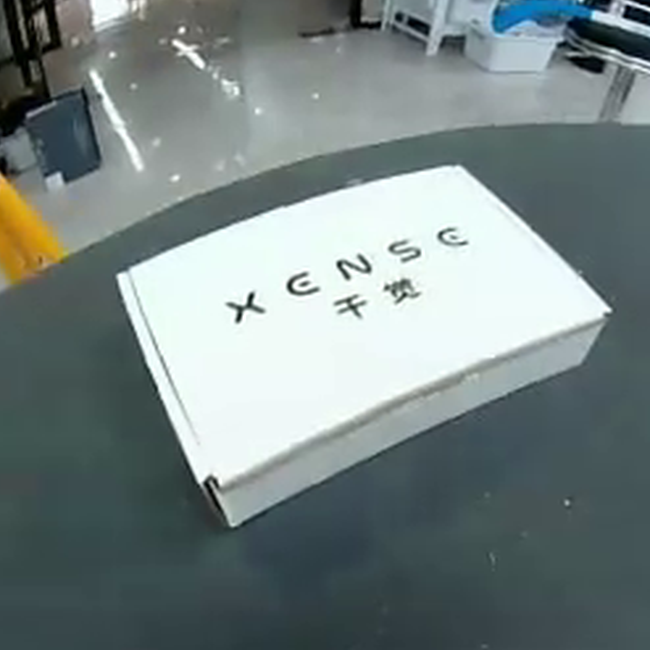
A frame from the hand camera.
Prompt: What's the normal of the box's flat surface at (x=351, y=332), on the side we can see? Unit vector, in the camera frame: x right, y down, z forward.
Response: x=-0.02, y=-0.67, z=-0.74

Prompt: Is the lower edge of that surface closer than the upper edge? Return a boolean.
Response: true

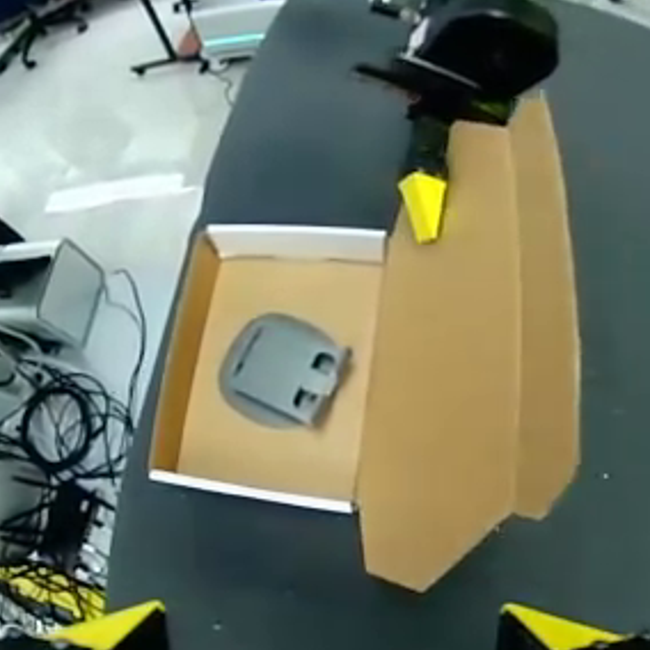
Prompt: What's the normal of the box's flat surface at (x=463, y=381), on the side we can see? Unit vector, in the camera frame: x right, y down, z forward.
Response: x=-0.96, y=-0.20, z=-0.21

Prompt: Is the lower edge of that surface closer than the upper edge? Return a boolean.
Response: true

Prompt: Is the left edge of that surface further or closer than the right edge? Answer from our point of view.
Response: further

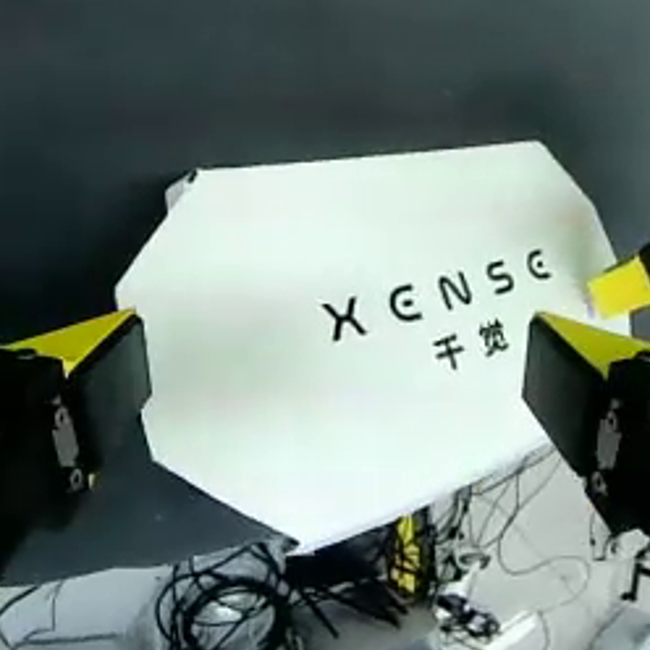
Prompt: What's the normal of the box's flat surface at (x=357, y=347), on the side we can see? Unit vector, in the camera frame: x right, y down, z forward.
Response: x=0.41, y=-0.11, z=-0.91

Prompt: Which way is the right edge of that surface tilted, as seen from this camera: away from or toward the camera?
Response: away from the camera

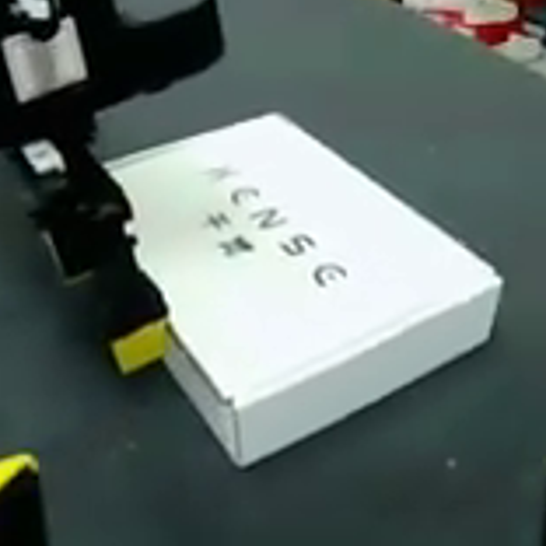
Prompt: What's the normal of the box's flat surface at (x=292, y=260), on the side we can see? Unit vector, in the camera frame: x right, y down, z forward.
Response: x=-0.03, y=-0.76, z=-0.64

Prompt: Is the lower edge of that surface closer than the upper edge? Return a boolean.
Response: true

